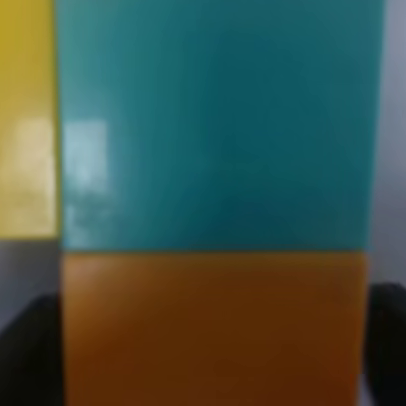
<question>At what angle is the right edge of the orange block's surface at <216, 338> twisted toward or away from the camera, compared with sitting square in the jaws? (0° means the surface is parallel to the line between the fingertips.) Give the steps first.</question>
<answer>Normal (right, down, forward): (0.01, 0.25, -0.97)
Line between the fingertips: (1.00, 0.00, 0.05)
Result: toward by 2 degrees</answer>
